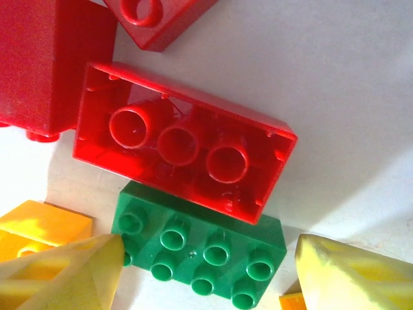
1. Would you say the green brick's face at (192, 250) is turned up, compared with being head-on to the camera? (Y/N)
N
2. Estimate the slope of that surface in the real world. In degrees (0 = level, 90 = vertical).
1 deg
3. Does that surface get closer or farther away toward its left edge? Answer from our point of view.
farther away
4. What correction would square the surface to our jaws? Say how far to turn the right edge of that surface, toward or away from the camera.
turn it away from the camera by 8 deg
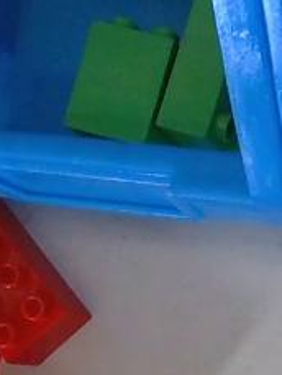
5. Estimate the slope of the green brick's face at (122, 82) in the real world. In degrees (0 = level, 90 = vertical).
2 deg
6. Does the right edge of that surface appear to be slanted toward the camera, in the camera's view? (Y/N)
Y
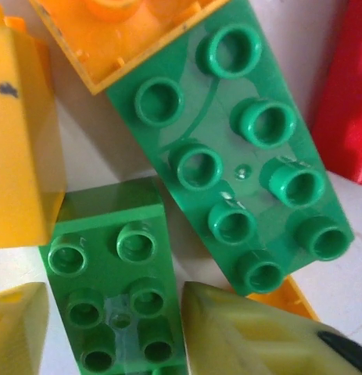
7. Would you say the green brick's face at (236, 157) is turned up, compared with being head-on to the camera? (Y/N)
N
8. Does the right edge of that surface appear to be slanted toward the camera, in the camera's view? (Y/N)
N
